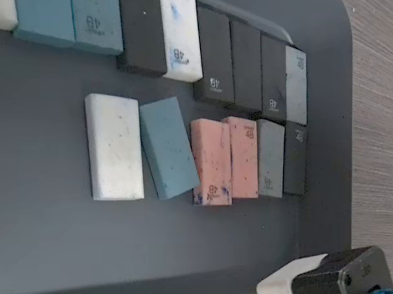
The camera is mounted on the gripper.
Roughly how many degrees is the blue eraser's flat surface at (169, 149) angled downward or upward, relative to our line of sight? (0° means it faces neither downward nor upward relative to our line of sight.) 12 deg up
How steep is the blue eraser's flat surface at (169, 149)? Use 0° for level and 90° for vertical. 2 deg
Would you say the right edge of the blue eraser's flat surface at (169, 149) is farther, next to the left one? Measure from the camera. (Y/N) Y
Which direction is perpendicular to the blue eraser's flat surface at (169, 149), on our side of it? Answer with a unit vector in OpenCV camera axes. x=0.64, y=-0.17, z=-0.75
